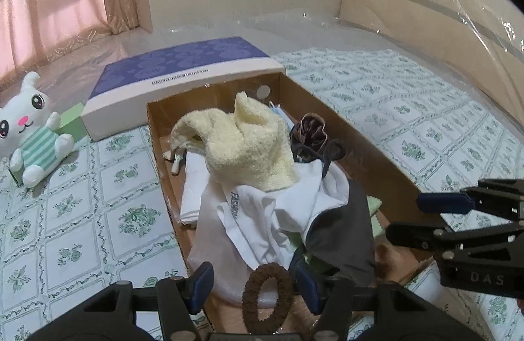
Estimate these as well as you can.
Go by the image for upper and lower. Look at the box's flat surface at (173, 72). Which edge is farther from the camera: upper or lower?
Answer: the upper edge
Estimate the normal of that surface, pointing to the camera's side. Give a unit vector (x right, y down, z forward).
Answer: [0.03, -0.70, -0.71]
